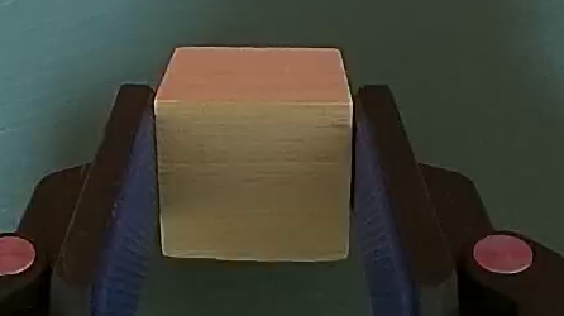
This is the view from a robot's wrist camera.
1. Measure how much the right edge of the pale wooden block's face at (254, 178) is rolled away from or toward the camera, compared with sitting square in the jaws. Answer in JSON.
{"direction": "toward", "degrees": 1}
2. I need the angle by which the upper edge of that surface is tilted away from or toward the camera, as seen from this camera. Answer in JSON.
{"direction": "toward", "degrees": 30}
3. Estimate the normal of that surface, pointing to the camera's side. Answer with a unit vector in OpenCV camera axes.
x=0.02, y=0.48, z=-0.88
